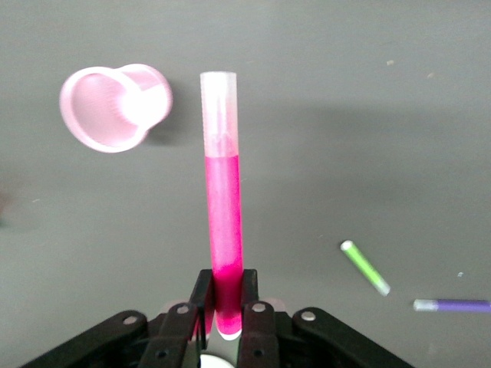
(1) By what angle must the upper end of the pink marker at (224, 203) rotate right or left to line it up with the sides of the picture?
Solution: Turn it right by 3°
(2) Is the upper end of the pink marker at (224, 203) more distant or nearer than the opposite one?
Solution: Nearer
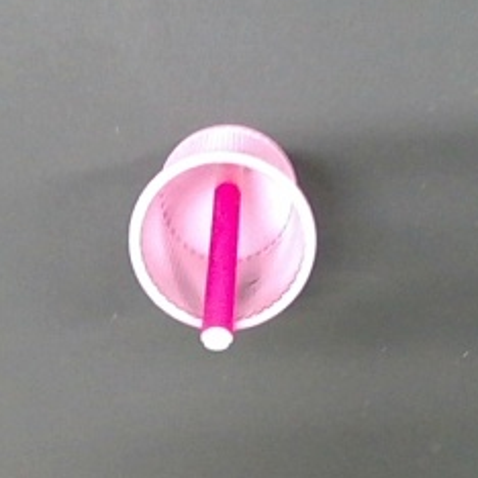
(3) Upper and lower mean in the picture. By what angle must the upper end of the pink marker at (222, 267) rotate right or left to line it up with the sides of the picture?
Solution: Turn it left by 4°
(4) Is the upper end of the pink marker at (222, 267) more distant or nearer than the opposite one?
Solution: More distant
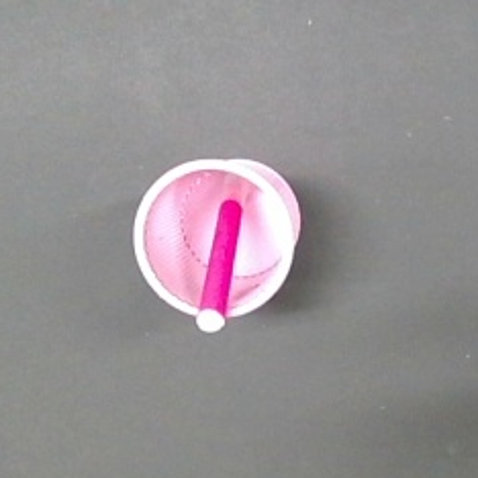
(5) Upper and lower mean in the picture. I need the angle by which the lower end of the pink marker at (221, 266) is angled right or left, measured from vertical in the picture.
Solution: Left by 10°
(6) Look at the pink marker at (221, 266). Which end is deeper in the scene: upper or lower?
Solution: Upper
